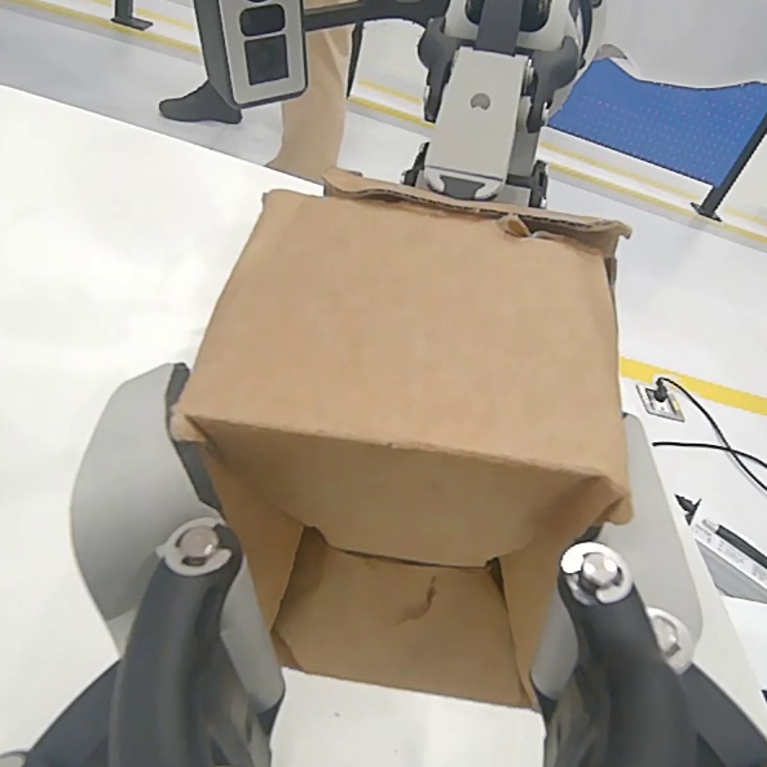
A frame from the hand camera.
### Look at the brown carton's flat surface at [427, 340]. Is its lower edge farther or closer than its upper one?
closer

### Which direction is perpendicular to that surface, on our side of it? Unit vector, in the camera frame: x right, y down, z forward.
x=-0.03, y=-0.61, z=-0.79

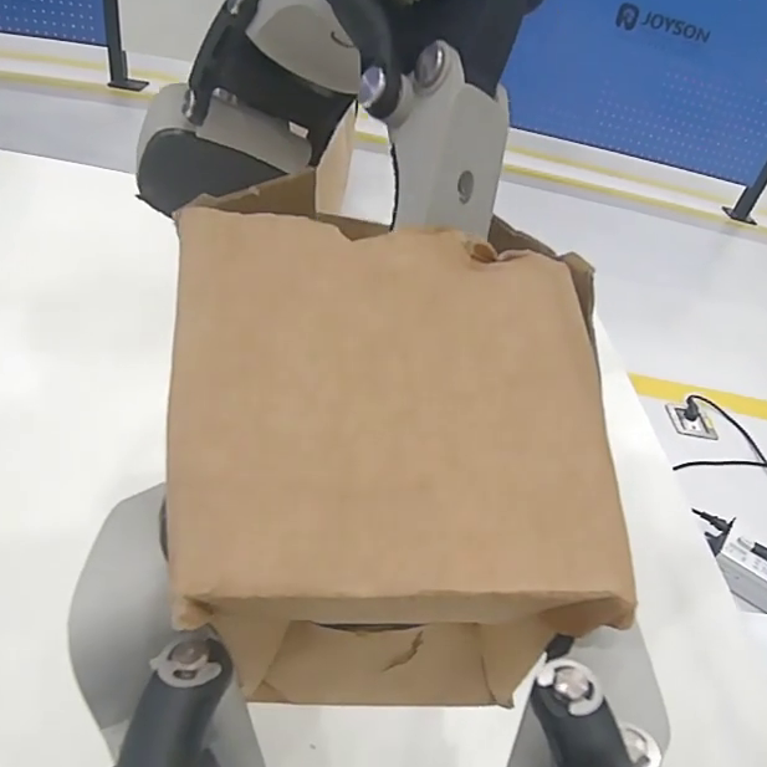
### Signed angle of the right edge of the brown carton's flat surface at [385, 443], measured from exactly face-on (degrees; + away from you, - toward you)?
8

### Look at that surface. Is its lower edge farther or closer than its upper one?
closer

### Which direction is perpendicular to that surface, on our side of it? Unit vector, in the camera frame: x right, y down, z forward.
x=0.11, y=-0.64, z=-0.76

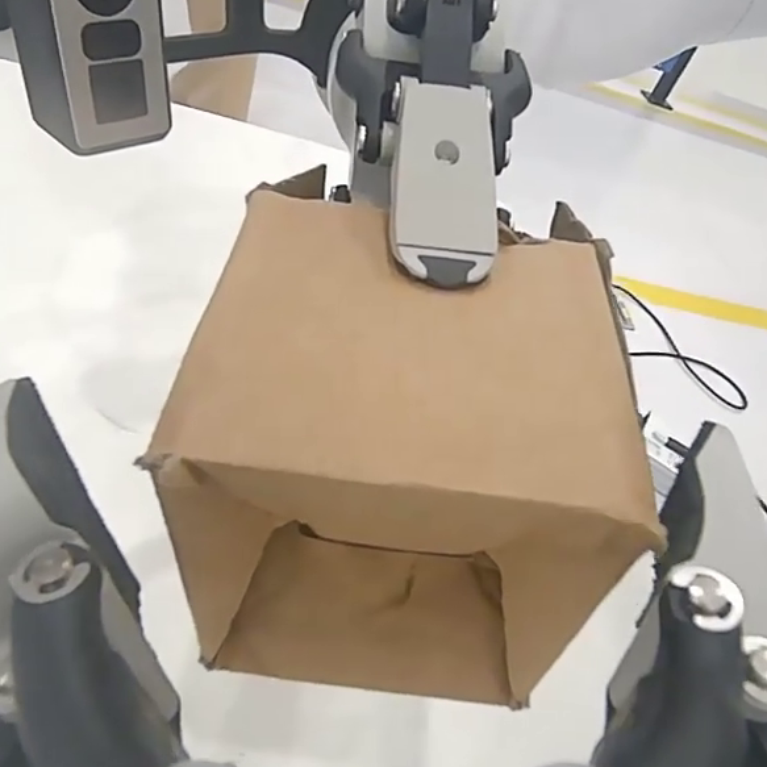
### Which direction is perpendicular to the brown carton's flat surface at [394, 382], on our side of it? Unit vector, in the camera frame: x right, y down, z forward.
x=0.08, y=-0.66, z=-0.75

